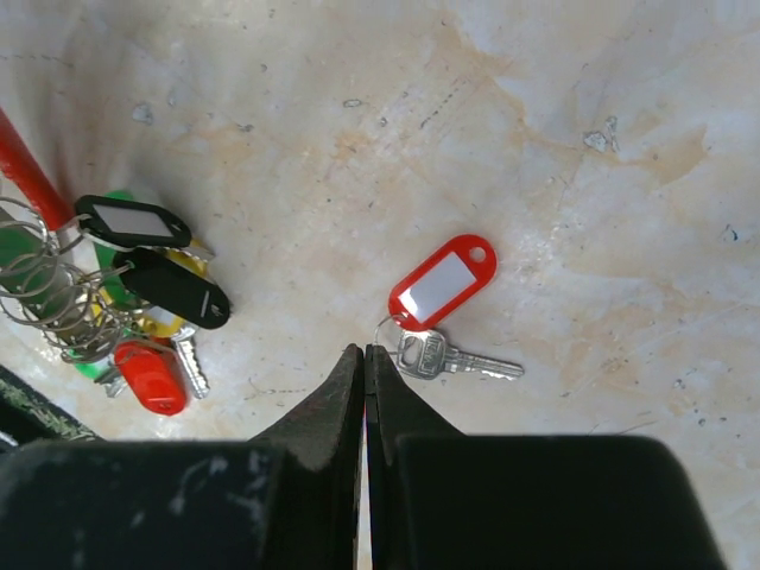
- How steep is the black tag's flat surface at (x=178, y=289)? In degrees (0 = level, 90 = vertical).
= 69°
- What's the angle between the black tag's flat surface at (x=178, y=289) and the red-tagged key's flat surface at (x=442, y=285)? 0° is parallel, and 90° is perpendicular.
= 69°
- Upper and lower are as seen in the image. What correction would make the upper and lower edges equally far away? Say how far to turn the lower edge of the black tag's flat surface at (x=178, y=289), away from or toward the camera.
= turn it 13° away from the camera
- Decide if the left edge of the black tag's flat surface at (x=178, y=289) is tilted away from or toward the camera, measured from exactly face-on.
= toward the camera
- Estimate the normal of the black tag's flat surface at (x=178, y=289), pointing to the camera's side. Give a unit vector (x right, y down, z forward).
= [0.77, -0.20, -0.60]
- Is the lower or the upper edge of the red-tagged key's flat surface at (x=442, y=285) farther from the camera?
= the lower edge
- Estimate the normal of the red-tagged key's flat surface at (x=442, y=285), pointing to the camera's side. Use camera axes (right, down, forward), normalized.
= [-0.19, 0.32, -0.93]
